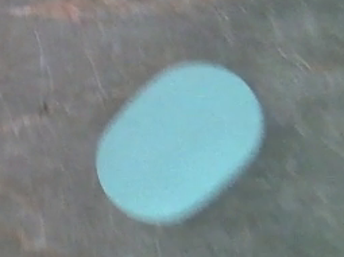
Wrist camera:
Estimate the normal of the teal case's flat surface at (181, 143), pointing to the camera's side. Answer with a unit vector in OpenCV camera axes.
[-0.12, 0.00, -0.99]
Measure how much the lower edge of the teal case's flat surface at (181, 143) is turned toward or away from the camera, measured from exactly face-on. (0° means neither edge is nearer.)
1 degree away.
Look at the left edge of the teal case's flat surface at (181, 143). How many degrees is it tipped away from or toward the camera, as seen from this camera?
6 degrees away.
